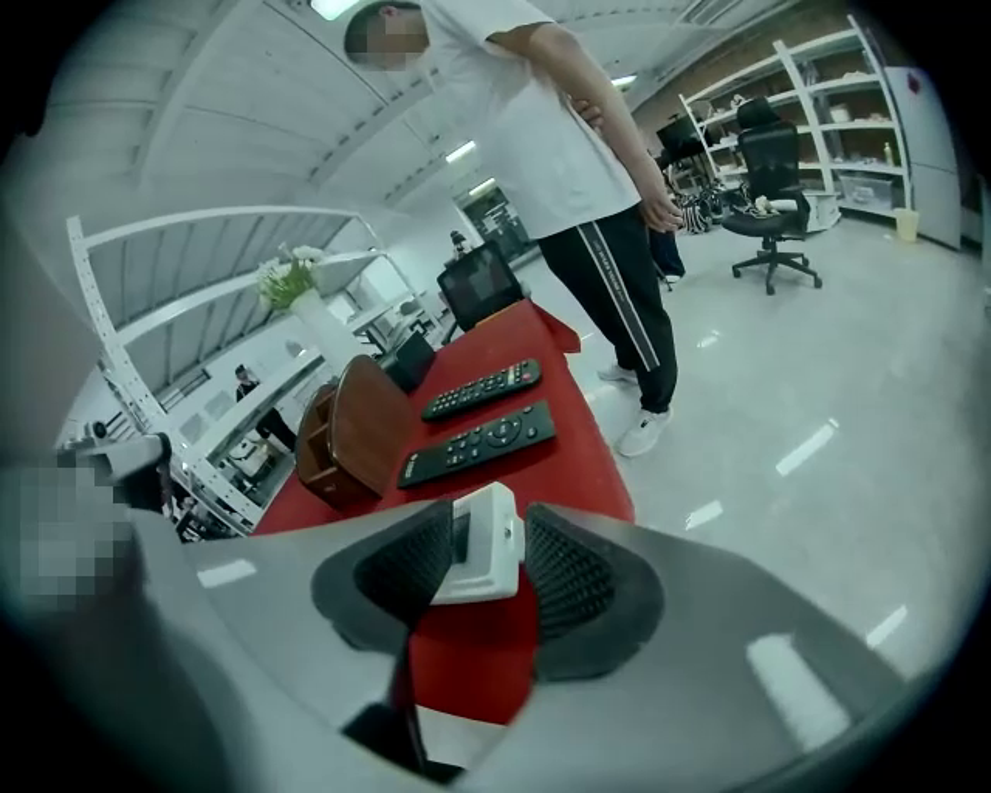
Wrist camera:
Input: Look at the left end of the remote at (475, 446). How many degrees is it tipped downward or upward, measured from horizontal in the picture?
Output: downward by 20 degrees
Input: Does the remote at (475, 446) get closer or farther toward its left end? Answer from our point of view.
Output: farther
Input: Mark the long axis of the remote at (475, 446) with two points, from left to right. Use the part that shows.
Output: (394, 475) and (552, 416)
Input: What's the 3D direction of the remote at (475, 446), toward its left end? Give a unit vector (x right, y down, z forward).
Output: x=-0.87, y=0.39, z=0.31
